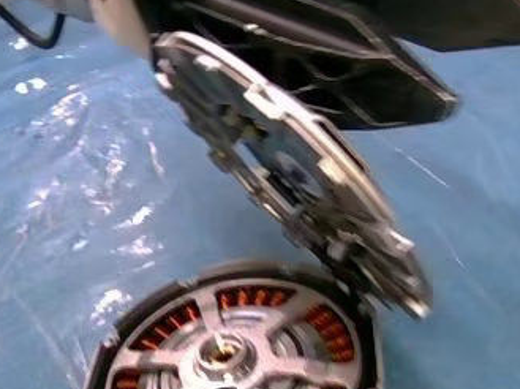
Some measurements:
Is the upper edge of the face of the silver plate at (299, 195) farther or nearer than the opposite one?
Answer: Nearer
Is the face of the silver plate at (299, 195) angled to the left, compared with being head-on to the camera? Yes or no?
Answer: Yes
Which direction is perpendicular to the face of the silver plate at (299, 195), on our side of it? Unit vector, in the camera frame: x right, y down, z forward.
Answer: x=-0.67, y=0.71, z=-0.22
